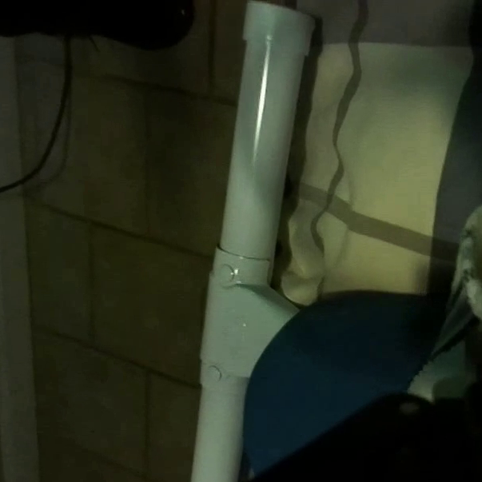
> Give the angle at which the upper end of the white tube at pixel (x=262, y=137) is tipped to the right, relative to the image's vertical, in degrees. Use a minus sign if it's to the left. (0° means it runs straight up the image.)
7
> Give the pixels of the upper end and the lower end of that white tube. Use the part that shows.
(x=277, y=6) and (x=248, y=257)
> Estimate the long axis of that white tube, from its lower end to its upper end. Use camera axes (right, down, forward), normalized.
[0.11, -0.95, -0.28]
